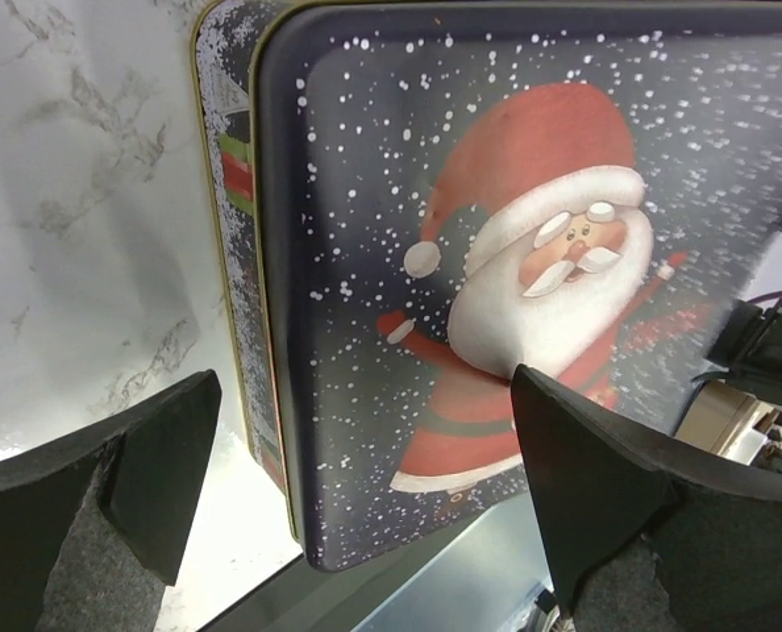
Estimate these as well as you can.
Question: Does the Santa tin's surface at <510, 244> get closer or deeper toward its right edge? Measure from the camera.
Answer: deeper

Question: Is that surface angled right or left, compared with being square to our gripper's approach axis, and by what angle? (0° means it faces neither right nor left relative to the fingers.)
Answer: 26 degrees right

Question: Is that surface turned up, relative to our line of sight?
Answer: no

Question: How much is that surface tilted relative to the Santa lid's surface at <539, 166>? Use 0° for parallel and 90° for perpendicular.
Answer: 1 degree

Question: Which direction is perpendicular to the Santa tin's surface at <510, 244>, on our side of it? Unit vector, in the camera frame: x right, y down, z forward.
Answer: x=0.45, y=0.51, z=-0.74

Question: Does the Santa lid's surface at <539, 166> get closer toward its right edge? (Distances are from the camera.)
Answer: no

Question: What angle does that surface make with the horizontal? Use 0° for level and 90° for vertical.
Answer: 14 degrees

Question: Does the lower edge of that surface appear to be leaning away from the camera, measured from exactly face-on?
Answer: yes

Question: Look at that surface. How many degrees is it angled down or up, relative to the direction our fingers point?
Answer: 17 degrees up

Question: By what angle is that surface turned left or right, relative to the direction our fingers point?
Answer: 26 degrees right

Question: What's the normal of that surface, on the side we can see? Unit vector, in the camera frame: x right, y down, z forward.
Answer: x=0.45, y=0.49, z=-0.74

